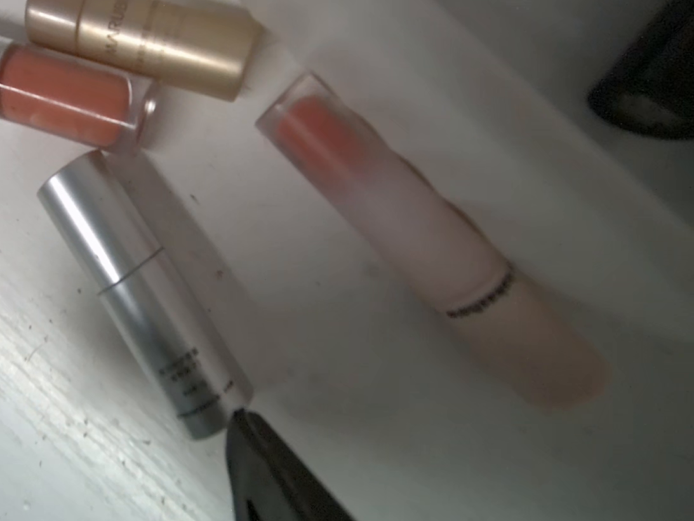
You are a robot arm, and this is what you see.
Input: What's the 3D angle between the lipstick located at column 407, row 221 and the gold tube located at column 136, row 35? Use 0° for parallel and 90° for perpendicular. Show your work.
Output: Ends: upper column 281, row 95; lower column 586, row 400
Axis, lower to upper (right, down, forward): (-0.63, -0.72, -0.28)
Other ends: right column 247, row 70; left column 26, row 1
Other axis, left to right: (0.88, 0.34, 0.34)
Result: 27 degrees
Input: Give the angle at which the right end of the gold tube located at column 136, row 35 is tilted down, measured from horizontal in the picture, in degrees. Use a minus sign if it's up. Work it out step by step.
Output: Ends: right column 247, row 70; left column 26, row 1
Result: 17
